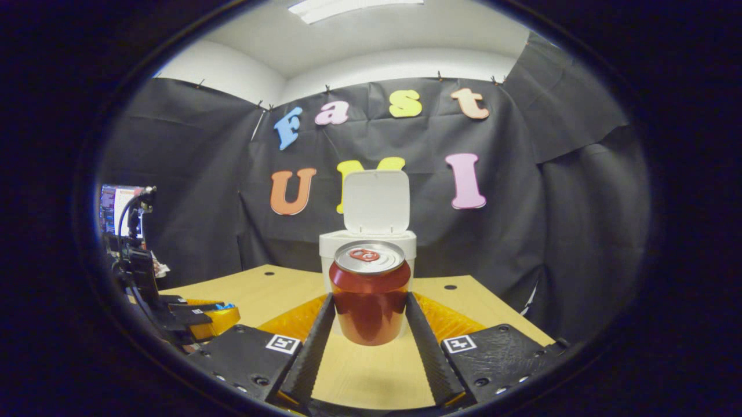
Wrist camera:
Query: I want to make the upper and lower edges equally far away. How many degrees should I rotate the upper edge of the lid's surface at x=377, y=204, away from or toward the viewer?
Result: 0°.
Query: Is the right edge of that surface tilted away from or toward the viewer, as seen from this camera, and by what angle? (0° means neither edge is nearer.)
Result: 7° toward.
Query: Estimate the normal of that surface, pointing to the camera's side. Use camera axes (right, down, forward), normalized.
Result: x=-0.15, y=0.03, z=-0.99
